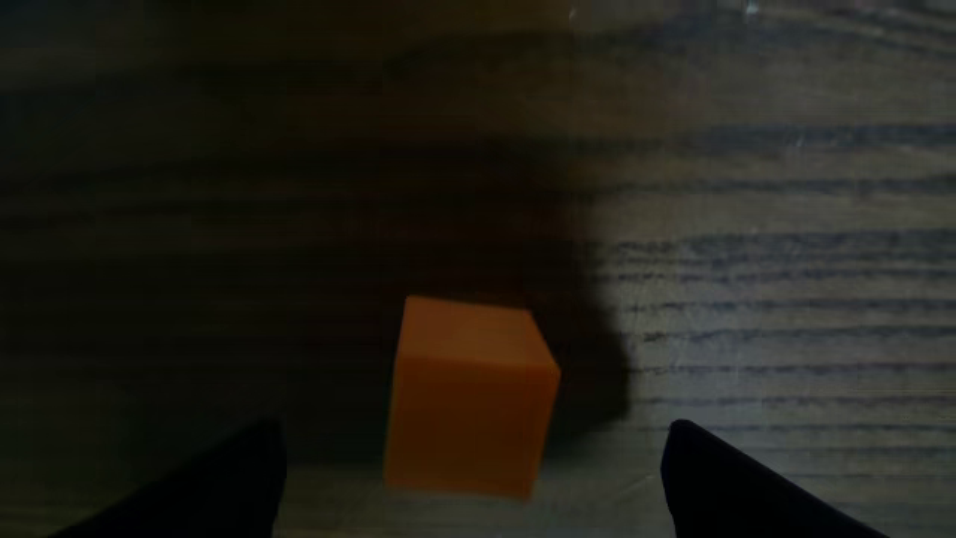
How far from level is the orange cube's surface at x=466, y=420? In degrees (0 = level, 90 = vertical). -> 6°.
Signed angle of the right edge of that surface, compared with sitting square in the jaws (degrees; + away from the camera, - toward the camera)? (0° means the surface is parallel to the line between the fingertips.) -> 7
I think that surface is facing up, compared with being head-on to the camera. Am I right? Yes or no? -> No.
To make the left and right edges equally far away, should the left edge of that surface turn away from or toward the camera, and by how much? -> Turn it 3° away from the camera.
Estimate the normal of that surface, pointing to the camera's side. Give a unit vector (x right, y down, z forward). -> (0.07, 0.17, -0.98)
